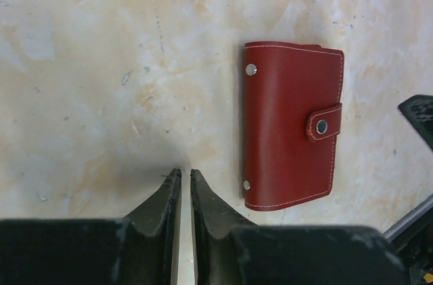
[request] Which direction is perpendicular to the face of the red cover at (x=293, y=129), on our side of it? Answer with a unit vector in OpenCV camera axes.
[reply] x=0.52, y=0.16, z=-0.84
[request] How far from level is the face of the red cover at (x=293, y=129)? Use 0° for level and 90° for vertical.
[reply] 1°
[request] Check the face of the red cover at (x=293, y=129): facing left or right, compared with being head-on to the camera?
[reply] Right
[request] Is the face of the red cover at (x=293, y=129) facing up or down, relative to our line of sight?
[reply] Down
